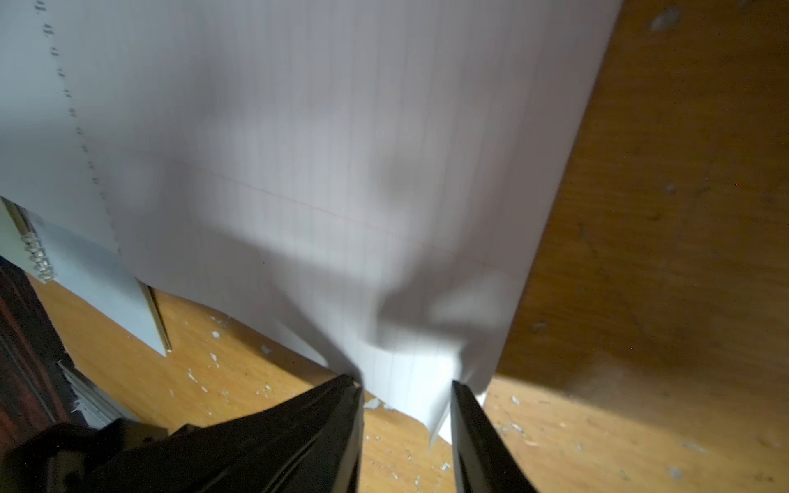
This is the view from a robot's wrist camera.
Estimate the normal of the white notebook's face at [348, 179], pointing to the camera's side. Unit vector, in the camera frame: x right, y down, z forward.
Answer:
(-0.35, 0.44, -0.83)
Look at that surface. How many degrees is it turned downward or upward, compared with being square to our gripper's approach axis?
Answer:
1 degree downward
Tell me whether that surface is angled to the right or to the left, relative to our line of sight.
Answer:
To the left
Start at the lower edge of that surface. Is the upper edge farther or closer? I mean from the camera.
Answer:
Closer
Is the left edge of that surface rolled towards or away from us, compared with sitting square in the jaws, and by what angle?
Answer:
20 degrees away from us
